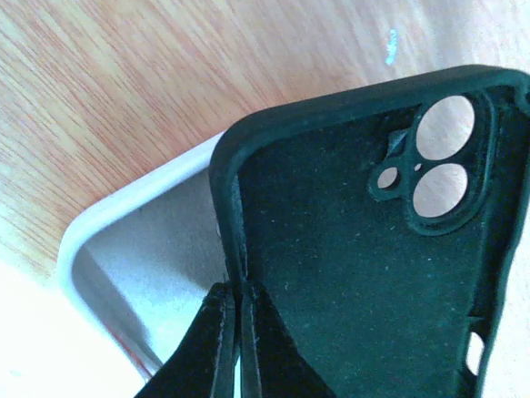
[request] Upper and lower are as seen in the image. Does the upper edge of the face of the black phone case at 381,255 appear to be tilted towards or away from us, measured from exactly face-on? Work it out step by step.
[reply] Normal (right, down, forward): (0.36, 0.38, -0.85)
Result: Towards
